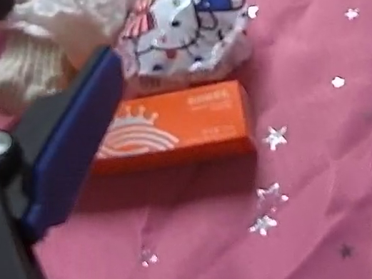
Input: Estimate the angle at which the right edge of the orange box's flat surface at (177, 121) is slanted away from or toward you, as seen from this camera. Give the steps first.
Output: Normal (right, down, forward): (-0.25, -0.30, -0.92)
Result: Toward me by 16 deg.
